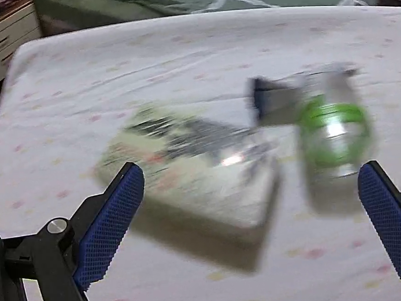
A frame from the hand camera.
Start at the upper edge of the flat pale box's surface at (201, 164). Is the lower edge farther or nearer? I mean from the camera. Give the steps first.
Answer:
Normal (right, down, forward): x=-0.12, y=-0.60, z=-0.79
Result: nearer
